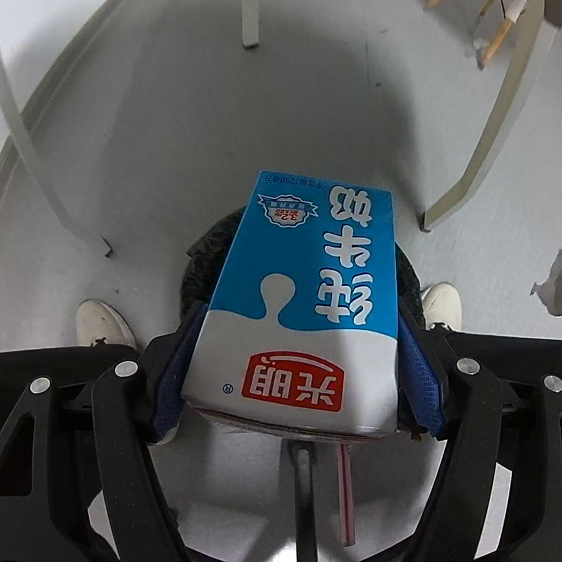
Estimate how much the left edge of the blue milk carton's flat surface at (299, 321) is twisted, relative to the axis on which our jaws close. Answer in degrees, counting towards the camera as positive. 3
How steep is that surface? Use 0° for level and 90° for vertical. 23 deg
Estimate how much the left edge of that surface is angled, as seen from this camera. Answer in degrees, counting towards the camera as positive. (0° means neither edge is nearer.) 5
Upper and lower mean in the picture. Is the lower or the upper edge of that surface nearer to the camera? Lower
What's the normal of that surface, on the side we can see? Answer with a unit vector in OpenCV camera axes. [0.04, -0.55, -0.84]
